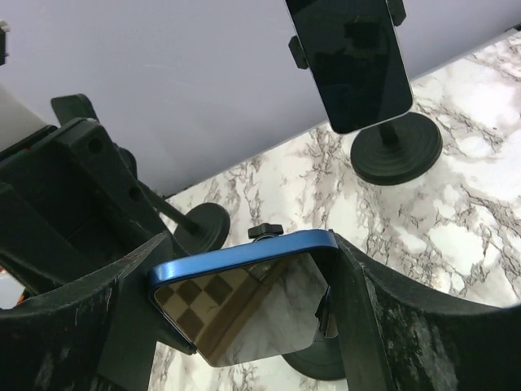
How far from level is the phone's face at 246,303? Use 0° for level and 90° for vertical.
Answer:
85°.
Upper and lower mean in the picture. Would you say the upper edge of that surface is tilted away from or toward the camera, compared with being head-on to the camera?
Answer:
Toward the camera.
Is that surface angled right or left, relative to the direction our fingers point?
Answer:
Right.
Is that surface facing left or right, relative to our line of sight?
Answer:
Right.
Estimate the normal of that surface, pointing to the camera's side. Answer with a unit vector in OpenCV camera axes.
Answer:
(0.20, 0.59, -0.78)
